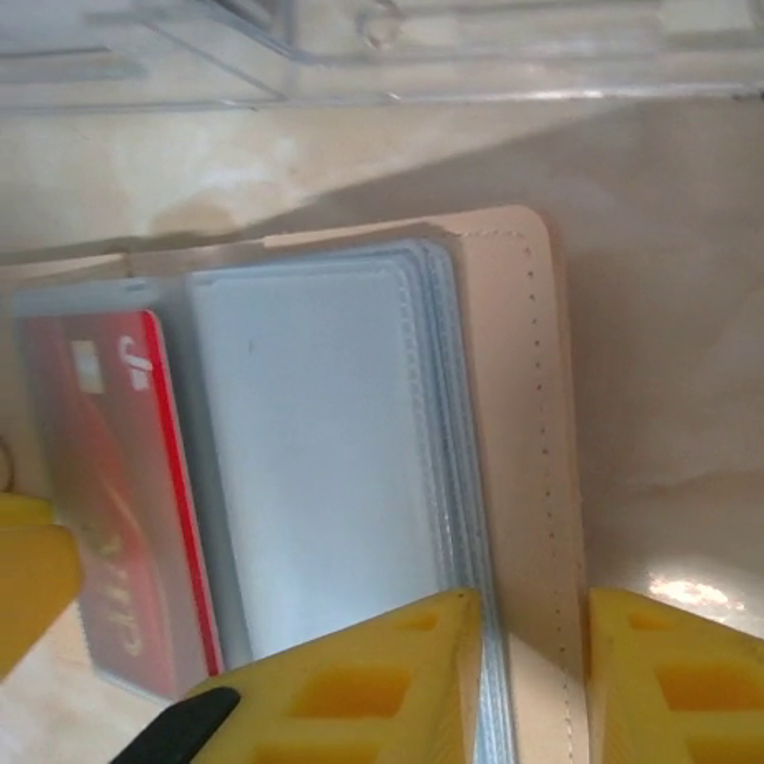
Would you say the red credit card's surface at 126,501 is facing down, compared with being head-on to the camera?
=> yes
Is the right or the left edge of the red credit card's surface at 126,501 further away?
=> left
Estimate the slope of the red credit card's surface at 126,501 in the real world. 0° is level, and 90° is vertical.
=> 8 deg
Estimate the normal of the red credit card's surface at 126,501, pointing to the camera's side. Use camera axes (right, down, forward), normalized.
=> [-0.66, 0.19, -0.73]
